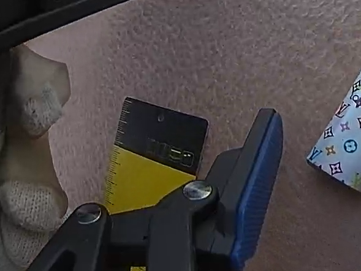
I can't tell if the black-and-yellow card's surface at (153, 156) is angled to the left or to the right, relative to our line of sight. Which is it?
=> left
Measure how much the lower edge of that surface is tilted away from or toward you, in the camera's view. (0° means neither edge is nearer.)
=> toward by 5°
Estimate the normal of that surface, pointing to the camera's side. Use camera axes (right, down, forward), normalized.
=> x=-0.58, y=-0.12, z=-0.81
